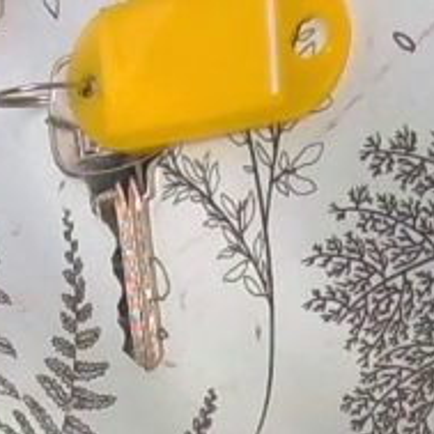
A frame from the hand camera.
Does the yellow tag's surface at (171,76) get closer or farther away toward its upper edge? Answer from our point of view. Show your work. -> Normal (right, down, forward): (-0.45, -0.15, -0.88)
Result: Farther away
